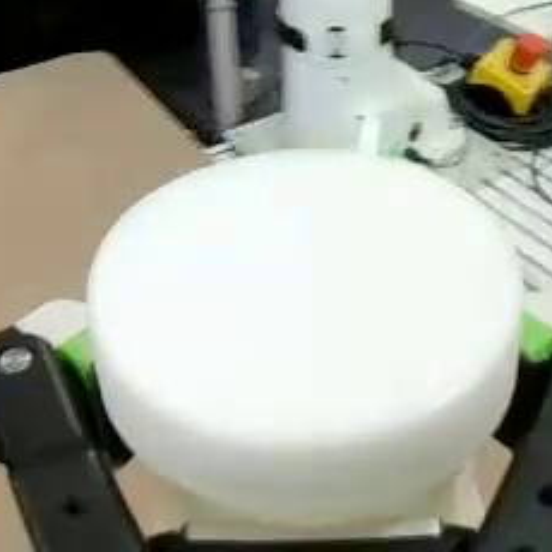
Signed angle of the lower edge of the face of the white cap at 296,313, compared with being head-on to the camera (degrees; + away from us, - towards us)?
-44
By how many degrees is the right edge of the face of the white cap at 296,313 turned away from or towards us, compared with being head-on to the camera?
7° towards us
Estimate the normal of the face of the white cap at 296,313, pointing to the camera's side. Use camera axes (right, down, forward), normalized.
[-0.10, -0.72, -0.68]
